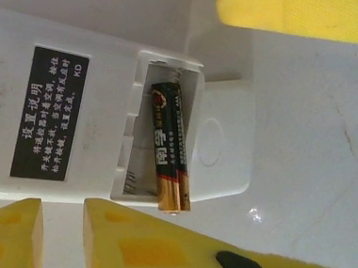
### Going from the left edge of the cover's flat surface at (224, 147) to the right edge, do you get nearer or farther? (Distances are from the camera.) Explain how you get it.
Normal (right, down, forward): x=0.57, y=0.21, z=-0.80
Result: farther

